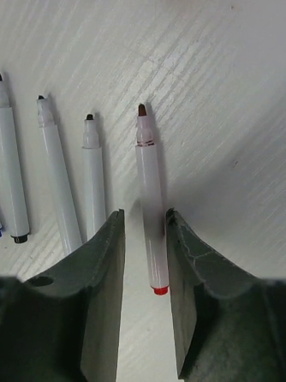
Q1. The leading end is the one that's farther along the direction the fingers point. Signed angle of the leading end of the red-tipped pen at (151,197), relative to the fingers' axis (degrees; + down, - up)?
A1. -54

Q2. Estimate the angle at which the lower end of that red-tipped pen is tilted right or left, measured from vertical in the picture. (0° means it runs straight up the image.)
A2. 6 deg right

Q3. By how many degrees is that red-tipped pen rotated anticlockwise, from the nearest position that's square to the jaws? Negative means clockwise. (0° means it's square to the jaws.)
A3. 7

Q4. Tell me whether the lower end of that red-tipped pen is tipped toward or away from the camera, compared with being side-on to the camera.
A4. away

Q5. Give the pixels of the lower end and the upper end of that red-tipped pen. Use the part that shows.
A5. (161,293) and (142,103)

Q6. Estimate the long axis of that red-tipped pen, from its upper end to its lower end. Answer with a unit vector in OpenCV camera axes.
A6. (0.10, 0.95, 0.29)

